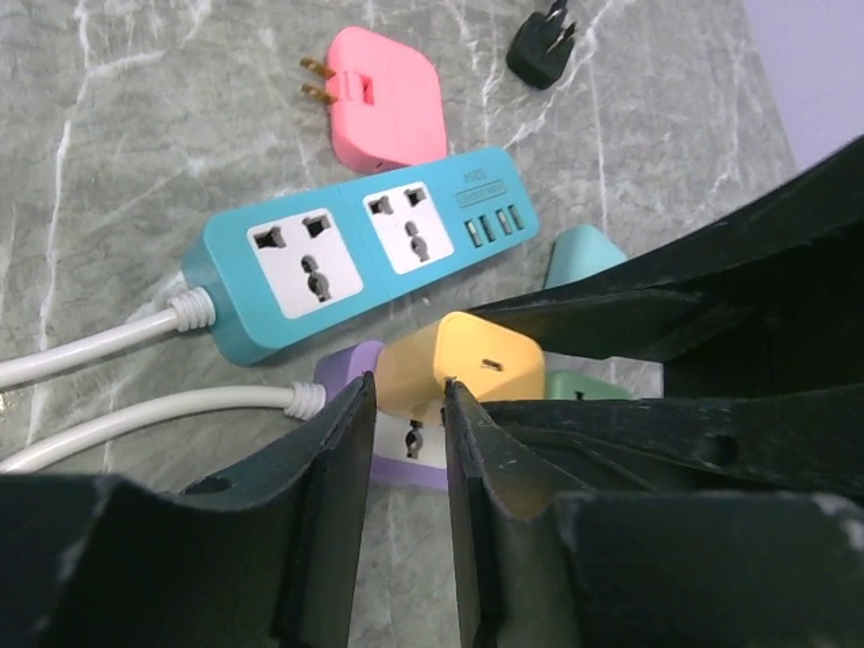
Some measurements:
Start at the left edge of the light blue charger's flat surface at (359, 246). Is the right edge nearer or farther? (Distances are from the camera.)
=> Farther.
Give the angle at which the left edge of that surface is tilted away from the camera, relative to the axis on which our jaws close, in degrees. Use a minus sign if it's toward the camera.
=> -35
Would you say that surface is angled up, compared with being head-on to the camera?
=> Yes.
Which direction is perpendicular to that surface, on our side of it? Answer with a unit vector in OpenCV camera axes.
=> [0.58, -0.22, -0.79]
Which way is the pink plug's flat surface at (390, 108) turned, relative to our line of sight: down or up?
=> Up.
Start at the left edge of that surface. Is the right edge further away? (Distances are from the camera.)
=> Yes.
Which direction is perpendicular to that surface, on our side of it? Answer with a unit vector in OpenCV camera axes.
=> [0.57, -0.21, -0.80]
